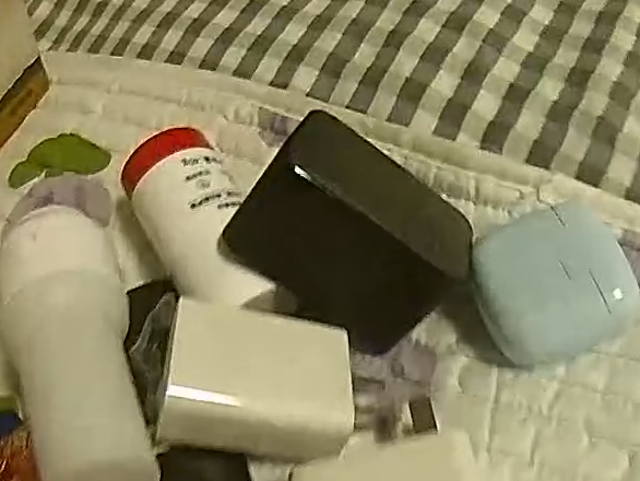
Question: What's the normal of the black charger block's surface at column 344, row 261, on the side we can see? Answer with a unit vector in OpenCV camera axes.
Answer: (-0.22, 0.48, -0.85)

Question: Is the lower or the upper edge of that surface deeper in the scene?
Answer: lower

